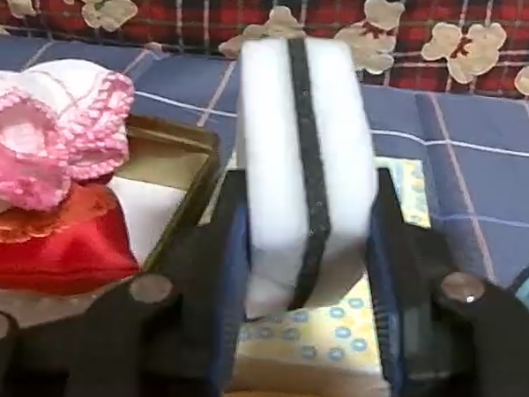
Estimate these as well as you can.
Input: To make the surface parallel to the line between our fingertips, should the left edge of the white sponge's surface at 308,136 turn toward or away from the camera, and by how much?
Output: turn it away from the camera by 6 degrees
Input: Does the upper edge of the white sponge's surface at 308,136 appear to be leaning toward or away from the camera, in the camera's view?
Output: away from the camera
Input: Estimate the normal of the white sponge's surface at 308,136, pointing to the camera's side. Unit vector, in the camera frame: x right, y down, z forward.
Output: x=0.06, y=-0.44, z=-0.89
